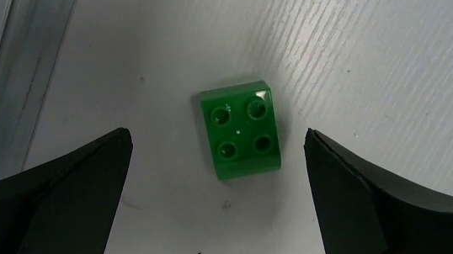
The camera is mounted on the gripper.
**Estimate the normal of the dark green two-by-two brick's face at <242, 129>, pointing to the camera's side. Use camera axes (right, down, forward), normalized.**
x=0.03, y=0.31, z=-0.95

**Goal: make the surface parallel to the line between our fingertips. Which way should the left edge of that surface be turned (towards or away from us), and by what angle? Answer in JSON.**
{"turn": "away", "degrees": 3}

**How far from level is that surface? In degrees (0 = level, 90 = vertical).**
1°

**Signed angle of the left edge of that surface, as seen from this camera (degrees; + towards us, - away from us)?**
5

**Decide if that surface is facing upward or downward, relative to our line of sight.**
Down

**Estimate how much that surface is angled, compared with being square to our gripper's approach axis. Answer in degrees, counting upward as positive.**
37

